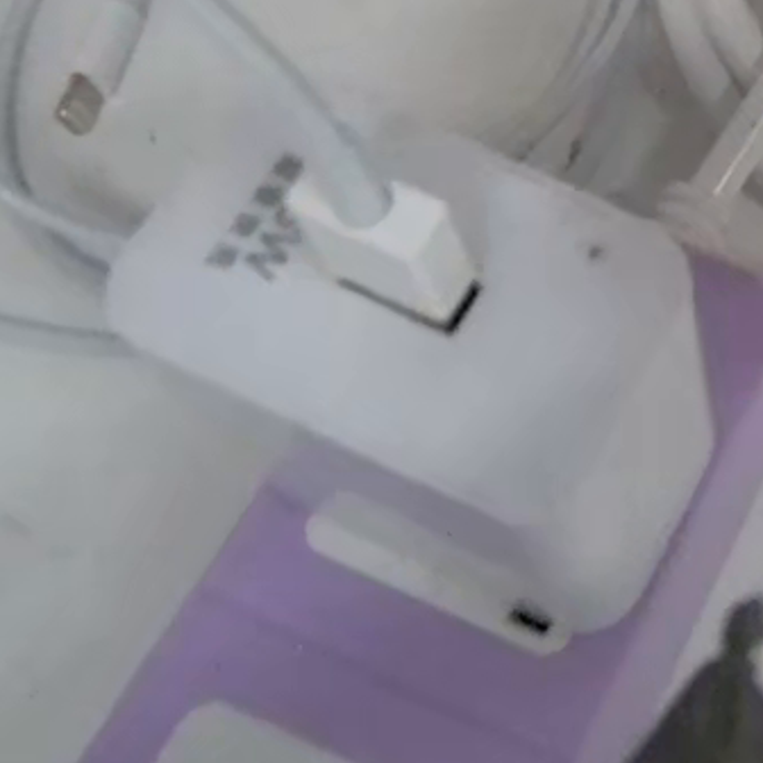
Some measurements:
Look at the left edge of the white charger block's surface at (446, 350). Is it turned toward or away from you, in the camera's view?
Away
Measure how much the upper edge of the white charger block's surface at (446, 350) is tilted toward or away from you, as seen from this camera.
Away by 19°
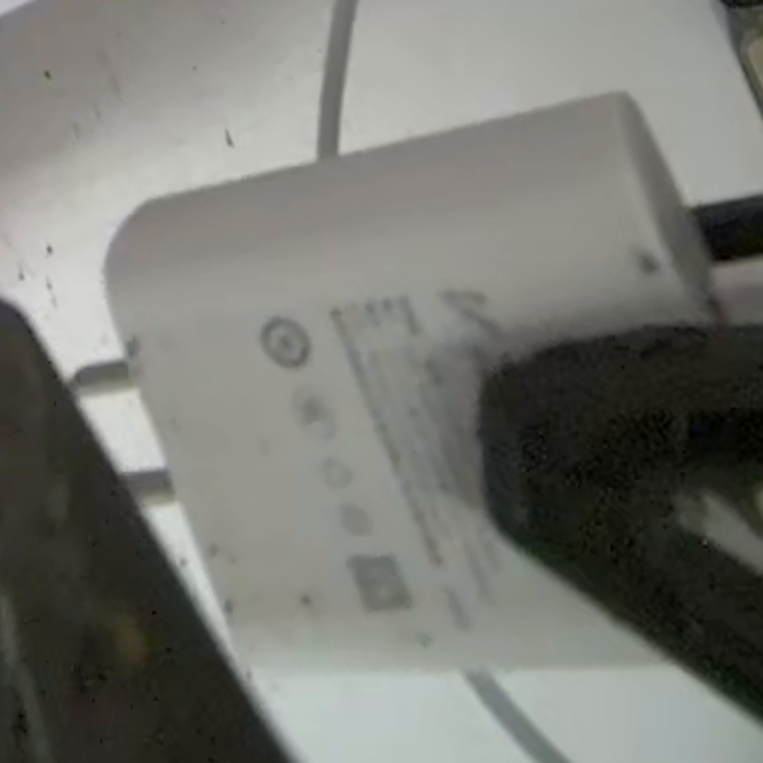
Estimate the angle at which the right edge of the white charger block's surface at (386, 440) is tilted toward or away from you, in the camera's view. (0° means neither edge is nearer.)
Toward by 10°
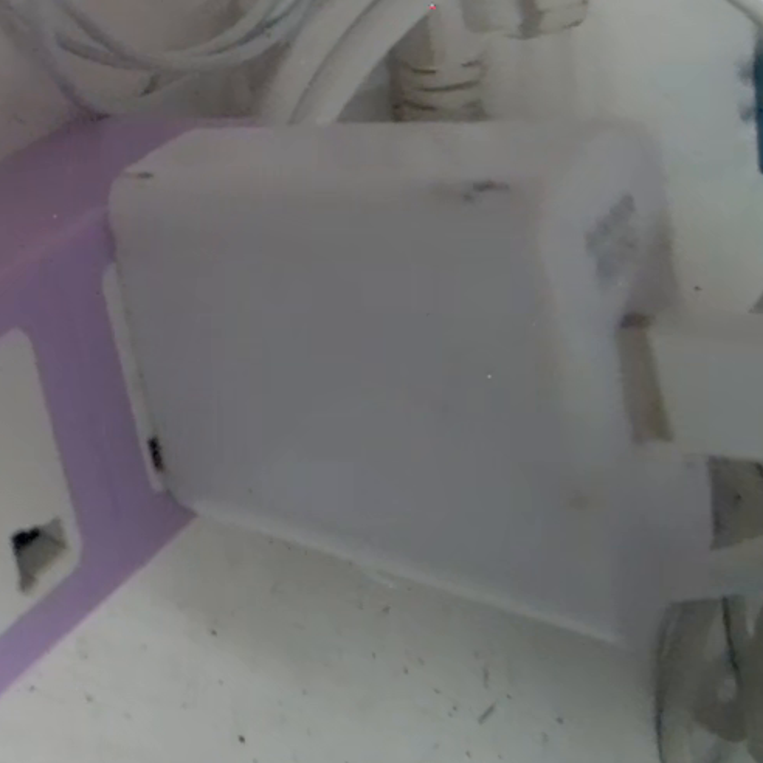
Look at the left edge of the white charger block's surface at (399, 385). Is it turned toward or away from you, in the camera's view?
Away
